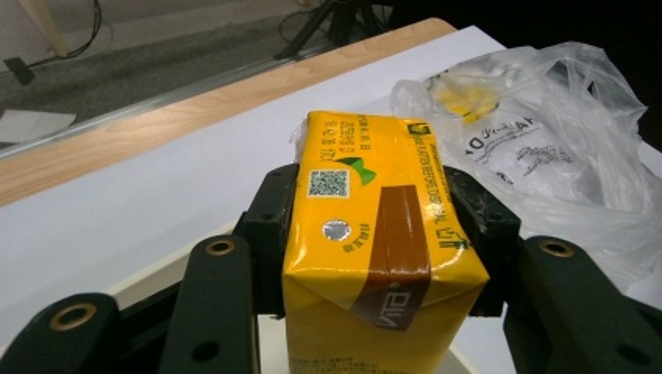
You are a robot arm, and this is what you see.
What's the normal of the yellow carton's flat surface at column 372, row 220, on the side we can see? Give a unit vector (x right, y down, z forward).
x=0.05, y=-0.70, z=-0.71
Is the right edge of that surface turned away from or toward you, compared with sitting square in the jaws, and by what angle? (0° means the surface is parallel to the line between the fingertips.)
Away by 3°.
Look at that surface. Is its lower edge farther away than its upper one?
No.
